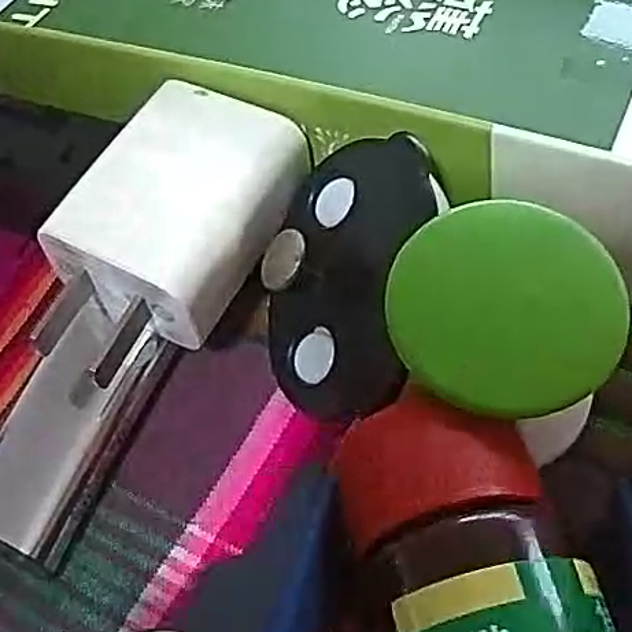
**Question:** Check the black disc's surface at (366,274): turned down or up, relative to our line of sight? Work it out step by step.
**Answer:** Normal (right, down, forward): (-0.76, -0.20, -0.61)
Result: up

